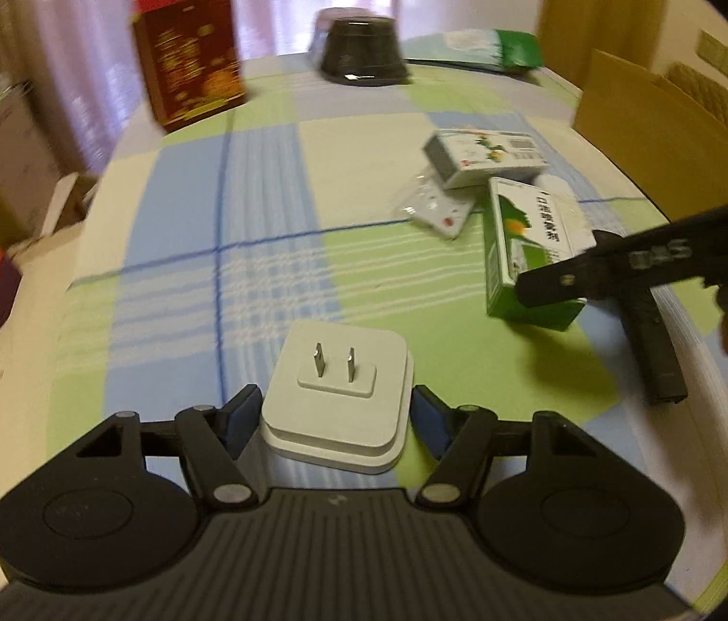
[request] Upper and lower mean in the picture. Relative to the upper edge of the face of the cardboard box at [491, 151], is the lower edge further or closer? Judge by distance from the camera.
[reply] Closer.
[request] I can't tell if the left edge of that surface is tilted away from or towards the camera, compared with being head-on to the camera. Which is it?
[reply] Towards.
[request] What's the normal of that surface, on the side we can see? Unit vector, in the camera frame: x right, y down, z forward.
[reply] x=0.35, y=-0.30, z=-0.89
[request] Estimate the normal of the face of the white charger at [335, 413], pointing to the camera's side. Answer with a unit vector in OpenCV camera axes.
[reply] x=0.06, y=-0.60, z=-0.80
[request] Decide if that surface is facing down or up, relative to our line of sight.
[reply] Up.
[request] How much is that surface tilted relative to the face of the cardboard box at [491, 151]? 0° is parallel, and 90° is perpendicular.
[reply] 25°.
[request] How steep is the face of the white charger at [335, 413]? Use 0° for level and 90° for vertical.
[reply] 4°.
